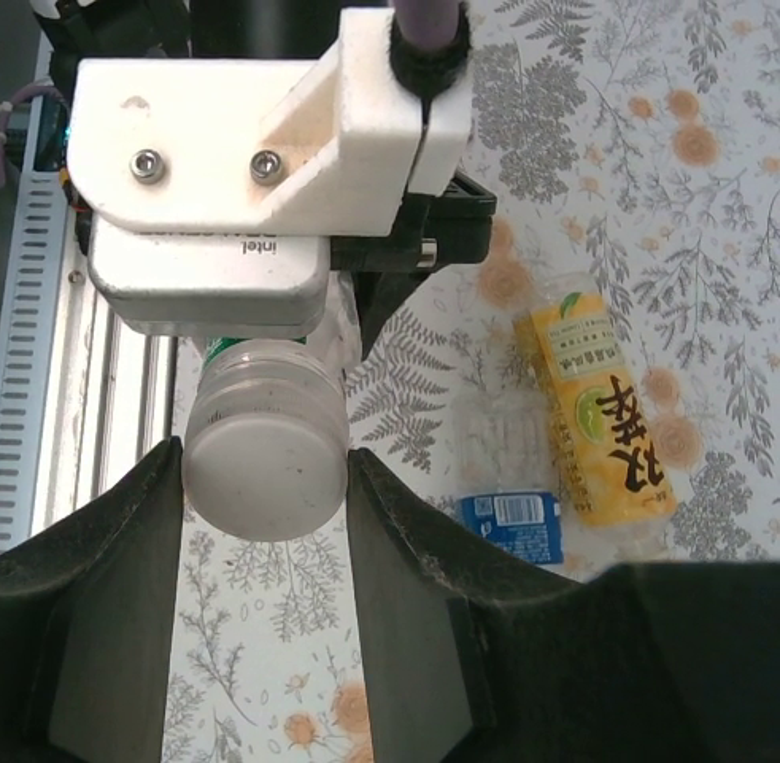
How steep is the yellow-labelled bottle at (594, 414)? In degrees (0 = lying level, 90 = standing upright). 0 deg.
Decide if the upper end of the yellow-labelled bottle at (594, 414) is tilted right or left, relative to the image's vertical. Left.
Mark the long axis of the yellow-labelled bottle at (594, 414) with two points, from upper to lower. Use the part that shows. (548, 281) and (644, 558)
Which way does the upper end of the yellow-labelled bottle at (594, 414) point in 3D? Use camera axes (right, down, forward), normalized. x=-0.27, y=-0.95, z=0.16
